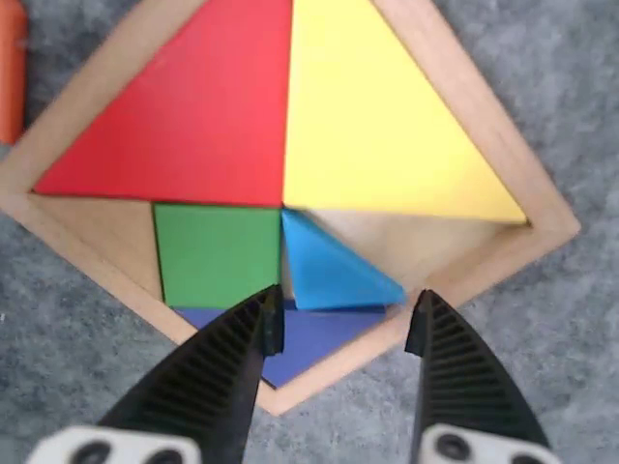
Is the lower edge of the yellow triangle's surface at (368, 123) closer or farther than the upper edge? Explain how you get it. Normal (right, down, forward): x=-0.03, y=0.44, z=-0.90
Result: Farther
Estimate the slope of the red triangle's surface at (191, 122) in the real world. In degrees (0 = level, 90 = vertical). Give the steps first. Normal (right, down, forward): x=-0.04, y=0.44, z=-0.90
Up: x=-0.03, y=0.45, z=-0.89
Result: 1 degree
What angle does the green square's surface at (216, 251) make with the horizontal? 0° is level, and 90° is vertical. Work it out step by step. Normal (right, down, forward): x=-0.06, y=0.45, z=-0.89
Up: x=-0.03, y=0.45, z=-0.89
Result: 1 degree
